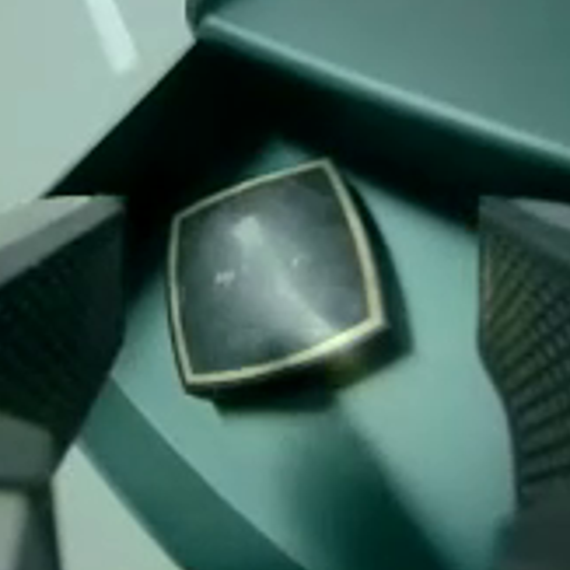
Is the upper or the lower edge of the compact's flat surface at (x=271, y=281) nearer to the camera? The lower edge.
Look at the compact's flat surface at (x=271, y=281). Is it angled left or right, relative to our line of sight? Left.
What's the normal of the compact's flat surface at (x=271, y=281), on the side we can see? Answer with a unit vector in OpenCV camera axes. (-0.32, -0.32, -0.89)
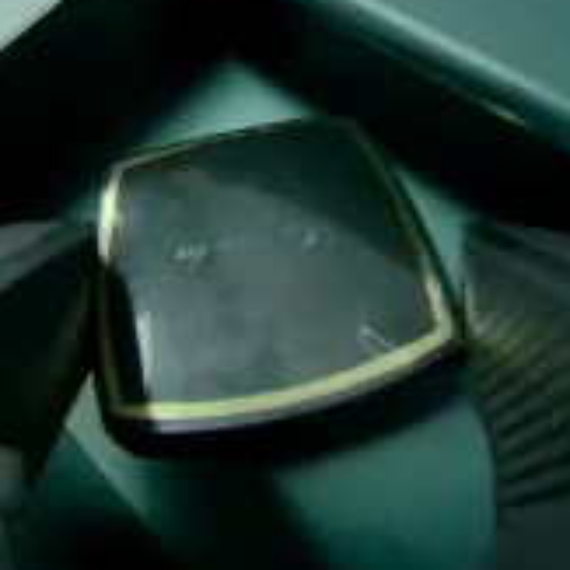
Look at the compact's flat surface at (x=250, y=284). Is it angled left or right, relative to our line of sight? Left.
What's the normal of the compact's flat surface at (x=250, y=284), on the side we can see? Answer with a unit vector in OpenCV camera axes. (-0.09, -0.24, -0.97)
